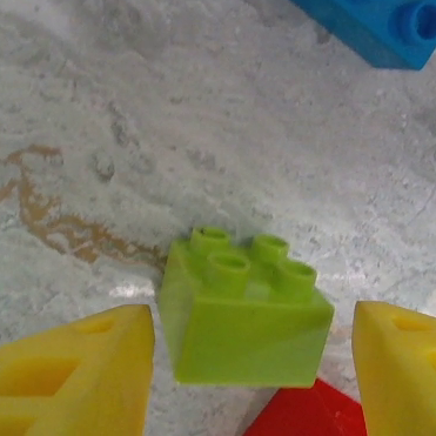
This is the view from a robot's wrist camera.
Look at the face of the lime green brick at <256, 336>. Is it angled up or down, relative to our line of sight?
Down
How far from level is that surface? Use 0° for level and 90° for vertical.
3°
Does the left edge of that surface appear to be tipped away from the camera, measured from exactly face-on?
No
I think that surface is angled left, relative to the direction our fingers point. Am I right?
No
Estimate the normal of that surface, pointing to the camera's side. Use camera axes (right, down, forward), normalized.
x=0.18, y=0.33, z=-0.93
